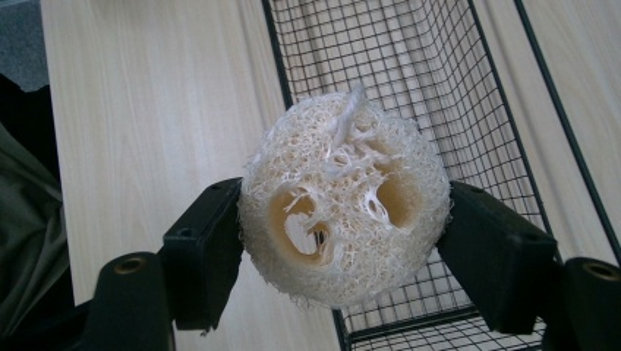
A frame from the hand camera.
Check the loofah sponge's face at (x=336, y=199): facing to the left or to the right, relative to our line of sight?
right
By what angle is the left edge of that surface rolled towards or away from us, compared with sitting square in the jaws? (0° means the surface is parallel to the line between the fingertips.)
4° towards
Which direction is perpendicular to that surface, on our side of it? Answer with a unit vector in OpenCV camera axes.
(0.07, -0.02, -1.00)
